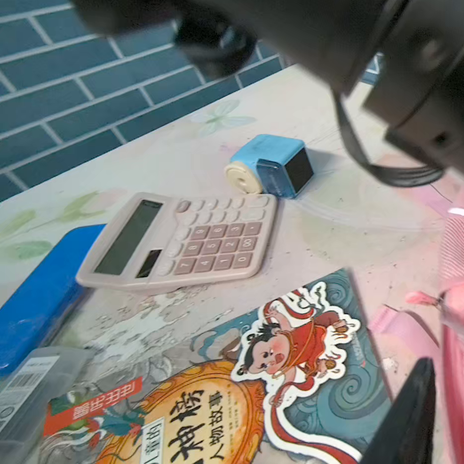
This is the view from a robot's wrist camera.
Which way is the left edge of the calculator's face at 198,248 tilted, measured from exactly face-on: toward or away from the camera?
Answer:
Away.
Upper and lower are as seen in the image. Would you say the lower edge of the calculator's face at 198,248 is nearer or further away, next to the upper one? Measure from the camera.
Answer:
Nearer.
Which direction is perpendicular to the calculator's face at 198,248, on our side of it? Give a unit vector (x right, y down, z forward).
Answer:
x=-0.26, y=-0.68, z=-0.69
